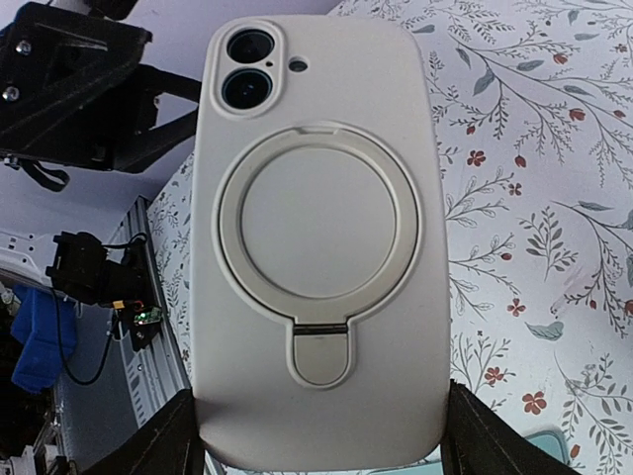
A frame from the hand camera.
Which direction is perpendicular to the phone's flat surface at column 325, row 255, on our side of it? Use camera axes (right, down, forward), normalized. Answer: [0.01, -0.14, -0.99]
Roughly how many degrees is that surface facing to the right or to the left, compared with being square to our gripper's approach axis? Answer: To the right by 2°.
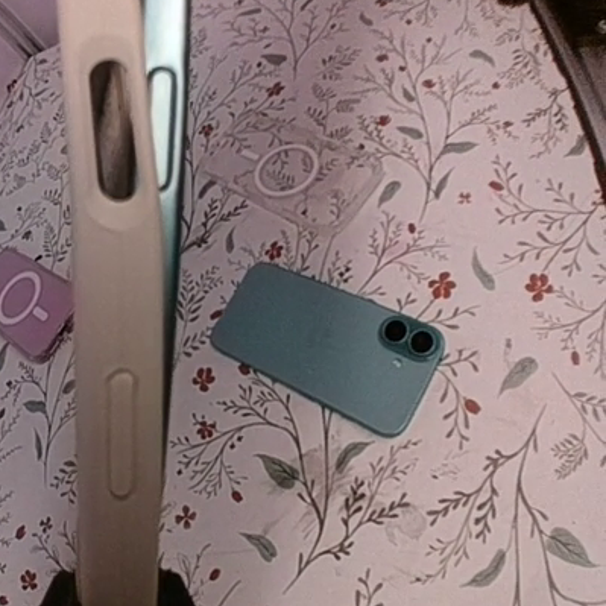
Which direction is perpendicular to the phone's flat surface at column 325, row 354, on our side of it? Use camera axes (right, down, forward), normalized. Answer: [-0.27, -0.43, -0.86]
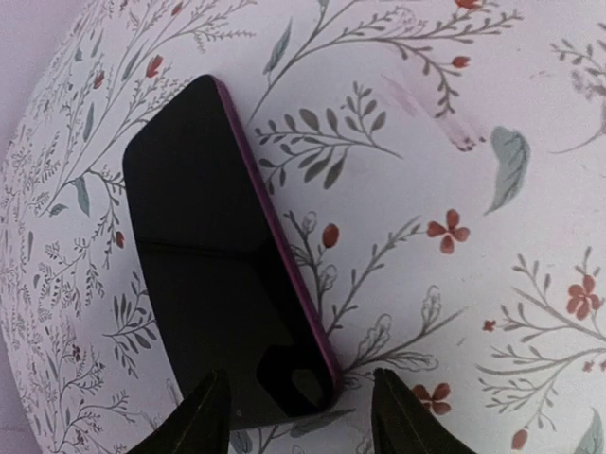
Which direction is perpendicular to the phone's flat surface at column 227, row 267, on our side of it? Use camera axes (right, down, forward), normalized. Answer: [-0.43, -0.06, -0.90]
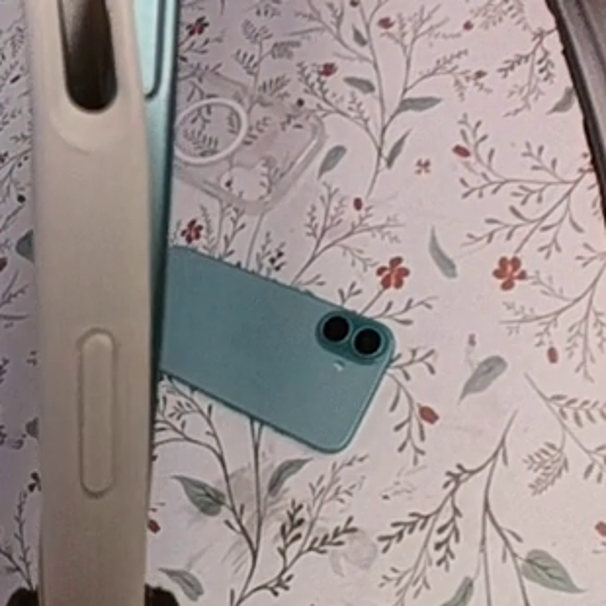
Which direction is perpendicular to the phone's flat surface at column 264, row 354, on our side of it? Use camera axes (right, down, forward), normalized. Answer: [-0.18, -0.39, -0.90]
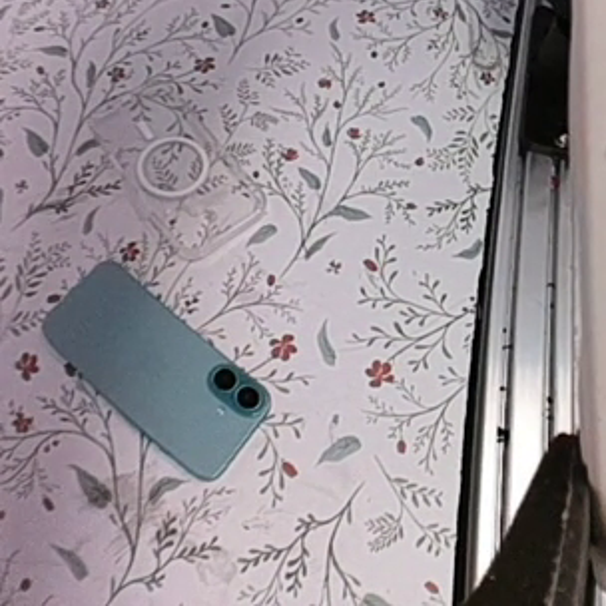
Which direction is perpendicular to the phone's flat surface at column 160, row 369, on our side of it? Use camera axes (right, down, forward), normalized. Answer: [0.02, -0.43, -0.90]
